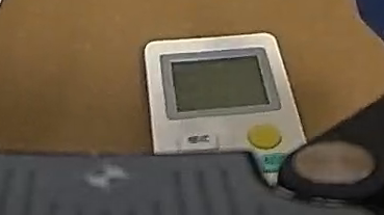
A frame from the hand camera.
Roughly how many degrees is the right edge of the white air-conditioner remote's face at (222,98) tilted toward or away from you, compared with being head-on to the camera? Away from me by 7°
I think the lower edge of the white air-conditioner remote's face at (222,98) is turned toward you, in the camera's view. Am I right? Yes
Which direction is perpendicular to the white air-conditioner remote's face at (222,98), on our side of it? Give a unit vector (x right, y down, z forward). [0.06, -0.66, -0.75]
